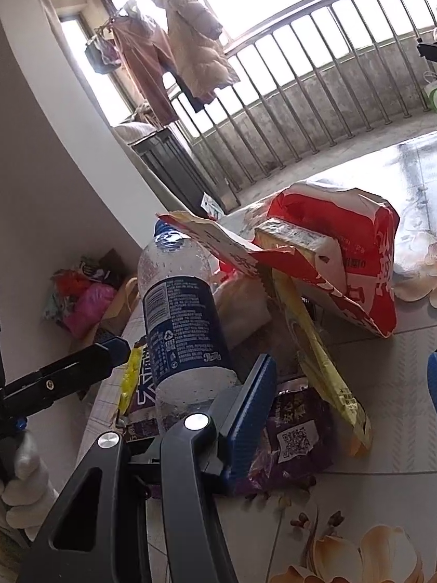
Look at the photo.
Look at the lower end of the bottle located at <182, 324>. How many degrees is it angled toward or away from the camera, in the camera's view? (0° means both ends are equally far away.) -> Toward the camera by 42 deg.
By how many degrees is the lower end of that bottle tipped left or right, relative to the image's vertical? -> Right by 9 deg.
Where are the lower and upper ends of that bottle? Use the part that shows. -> <203, 427> and <172, 219>
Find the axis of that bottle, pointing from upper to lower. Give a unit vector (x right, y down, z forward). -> x=0.17, y=0.73, z=-0.67
